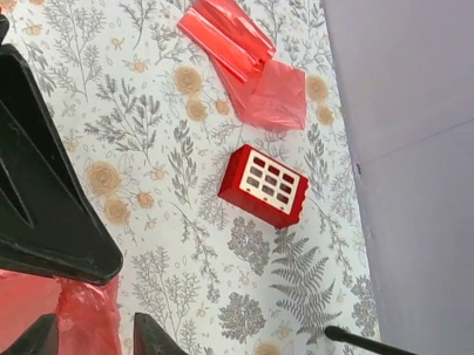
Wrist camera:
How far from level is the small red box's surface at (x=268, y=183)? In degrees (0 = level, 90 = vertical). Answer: 0 degrees
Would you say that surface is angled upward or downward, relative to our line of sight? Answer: Upward
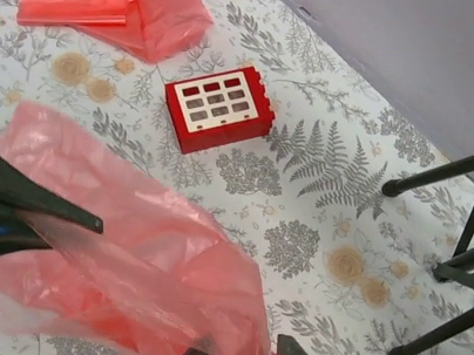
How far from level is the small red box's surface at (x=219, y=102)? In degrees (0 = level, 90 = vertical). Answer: 1 degree
